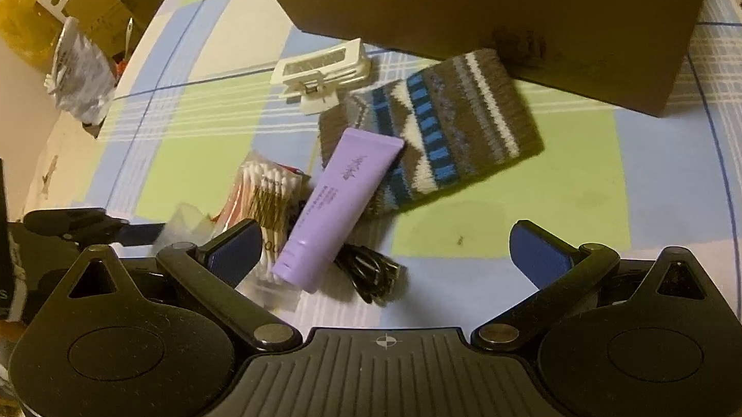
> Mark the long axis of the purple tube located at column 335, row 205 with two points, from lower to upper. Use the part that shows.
column 291, row 284 and column 379, row 125
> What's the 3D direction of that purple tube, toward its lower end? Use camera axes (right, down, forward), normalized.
[-0.43, 0.85, -0.32]
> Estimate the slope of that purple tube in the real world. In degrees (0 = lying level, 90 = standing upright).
10°
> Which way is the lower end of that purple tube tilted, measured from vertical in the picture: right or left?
left
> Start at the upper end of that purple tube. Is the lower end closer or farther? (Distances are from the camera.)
closer
